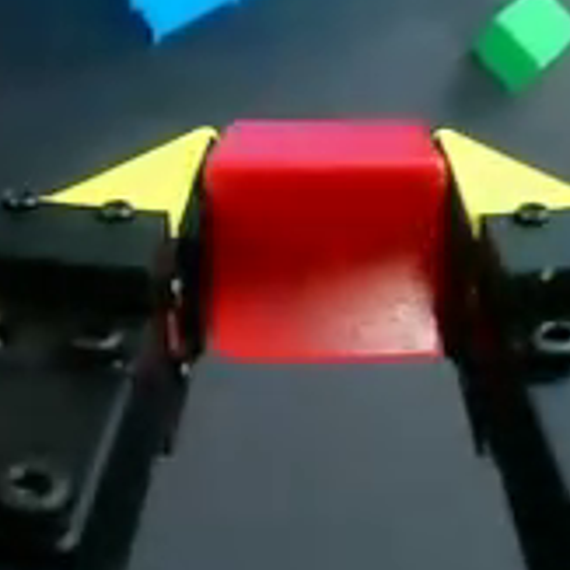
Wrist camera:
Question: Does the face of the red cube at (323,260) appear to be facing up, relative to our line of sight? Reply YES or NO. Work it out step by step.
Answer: Normal (right, down, forward): [-0.02, 0.32, -0.95]
Result: NO

